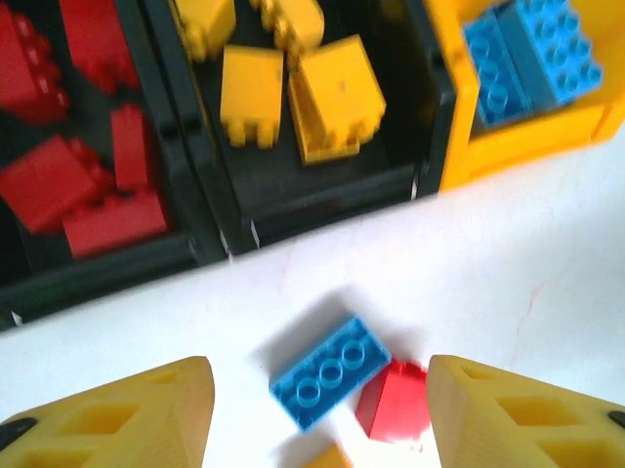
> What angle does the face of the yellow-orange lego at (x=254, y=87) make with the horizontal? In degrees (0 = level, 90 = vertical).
1°
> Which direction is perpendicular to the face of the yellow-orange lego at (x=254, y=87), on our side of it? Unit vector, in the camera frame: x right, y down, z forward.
(0.13, -0.06, -0.99)
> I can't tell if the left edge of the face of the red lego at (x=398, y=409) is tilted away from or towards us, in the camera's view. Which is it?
towards
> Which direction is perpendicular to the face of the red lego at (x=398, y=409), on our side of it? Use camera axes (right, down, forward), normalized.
(0.13, -0.05, -0.99)
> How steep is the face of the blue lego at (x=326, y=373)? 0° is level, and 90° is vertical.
7°
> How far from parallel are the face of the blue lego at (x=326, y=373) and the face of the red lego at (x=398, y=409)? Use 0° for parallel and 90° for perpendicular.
7°
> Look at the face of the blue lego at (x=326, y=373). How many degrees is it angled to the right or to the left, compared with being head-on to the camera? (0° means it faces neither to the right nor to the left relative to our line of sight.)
right by 6°
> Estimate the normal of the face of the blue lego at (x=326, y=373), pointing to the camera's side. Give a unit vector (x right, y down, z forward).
(0.07, -0.16, -0.99)
